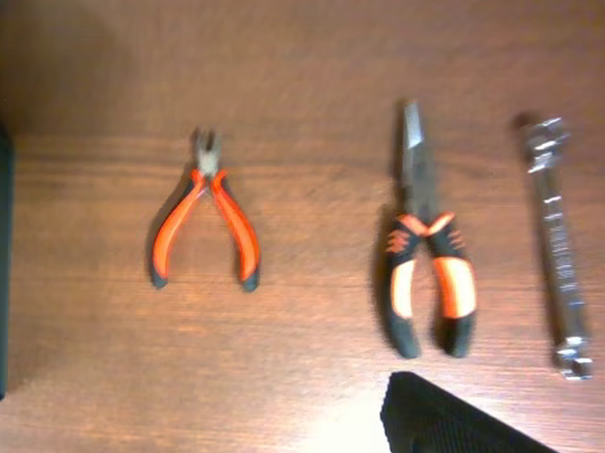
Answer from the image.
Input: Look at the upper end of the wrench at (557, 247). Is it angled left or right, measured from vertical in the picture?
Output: Left.
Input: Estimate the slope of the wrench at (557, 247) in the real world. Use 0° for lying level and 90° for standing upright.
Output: 1°.
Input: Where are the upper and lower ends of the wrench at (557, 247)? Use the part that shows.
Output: (536, 122) and (581, 380)
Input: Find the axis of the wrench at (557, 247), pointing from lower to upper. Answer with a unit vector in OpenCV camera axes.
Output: (-0.11, -0.99, 0.10)
